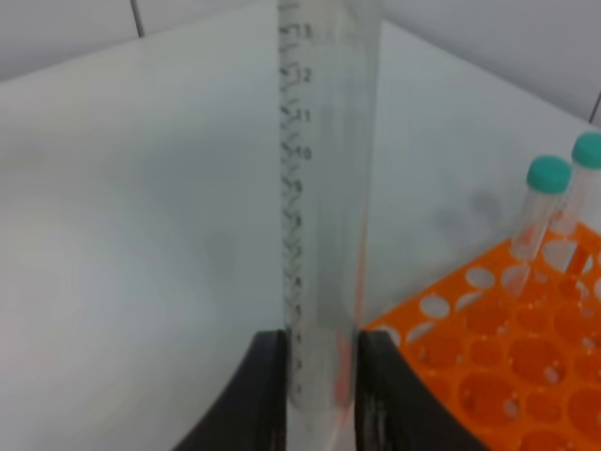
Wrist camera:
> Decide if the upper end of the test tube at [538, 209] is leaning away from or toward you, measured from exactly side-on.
toward me
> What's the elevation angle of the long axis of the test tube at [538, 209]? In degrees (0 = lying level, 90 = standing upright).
82°
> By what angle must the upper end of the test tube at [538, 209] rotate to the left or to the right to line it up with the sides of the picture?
turn it to the left by 20°
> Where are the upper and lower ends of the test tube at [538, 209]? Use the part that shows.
[557, 157] and [520, 260]
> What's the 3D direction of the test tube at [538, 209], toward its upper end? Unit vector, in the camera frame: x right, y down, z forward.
x=-0.08, y=-0.64, z=-0.77
